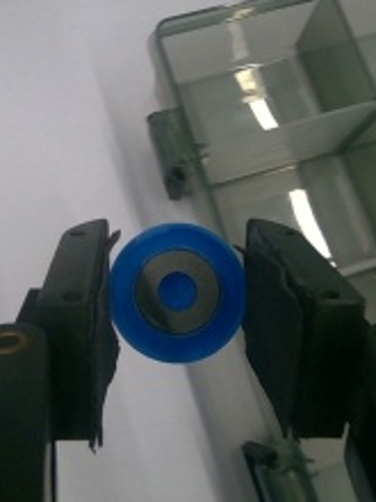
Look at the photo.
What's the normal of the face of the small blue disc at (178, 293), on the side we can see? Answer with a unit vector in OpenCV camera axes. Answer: x=0.10, y=0.05, z=-0.99
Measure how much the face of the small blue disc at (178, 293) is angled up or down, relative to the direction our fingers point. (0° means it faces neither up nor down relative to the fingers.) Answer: Up by 18°.
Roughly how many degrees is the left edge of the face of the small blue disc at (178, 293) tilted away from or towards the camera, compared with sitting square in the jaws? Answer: Away by 1°.
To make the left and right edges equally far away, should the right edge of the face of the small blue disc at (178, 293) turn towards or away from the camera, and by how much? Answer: Turn it towards the camera by 5°.
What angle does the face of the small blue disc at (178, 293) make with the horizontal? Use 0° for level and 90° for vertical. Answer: 14°.
